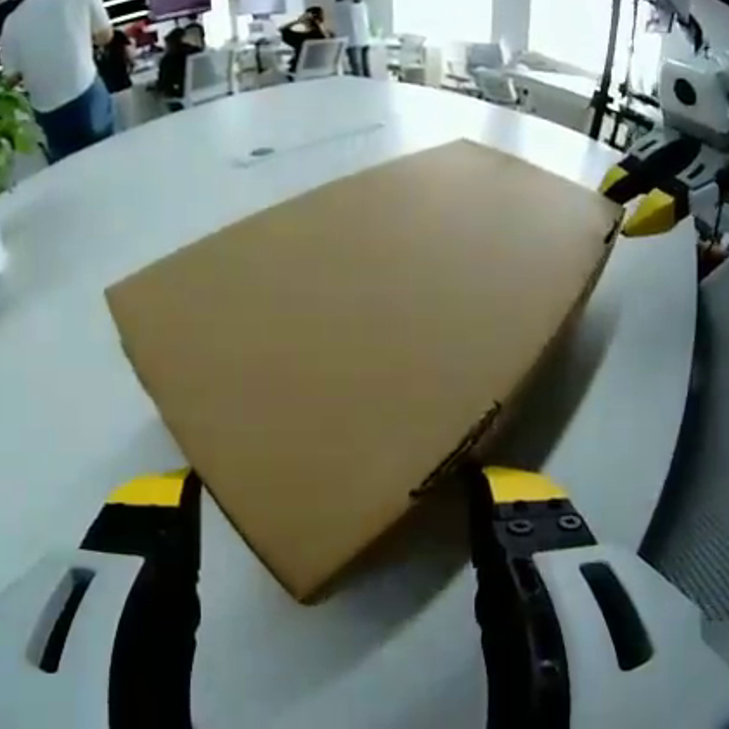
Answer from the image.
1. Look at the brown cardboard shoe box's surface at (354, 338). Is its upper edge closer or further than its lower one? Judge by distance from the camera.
Further
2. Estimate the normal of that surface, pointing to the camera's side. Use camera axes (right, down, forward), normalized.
[0.06, -0.58, -0.81]
